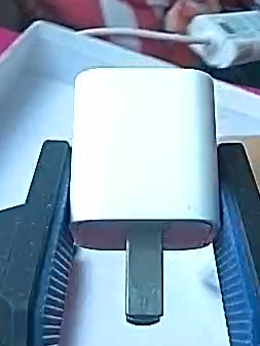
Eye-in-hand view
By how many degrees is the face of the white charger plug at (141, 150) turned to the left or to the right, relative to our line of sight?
Right by 3 degrees
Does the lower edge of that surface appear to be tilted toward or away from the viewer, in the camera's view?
Toward
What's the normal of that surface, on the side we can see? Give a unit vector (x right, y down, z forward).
[0.03, -0.44, -0.90]
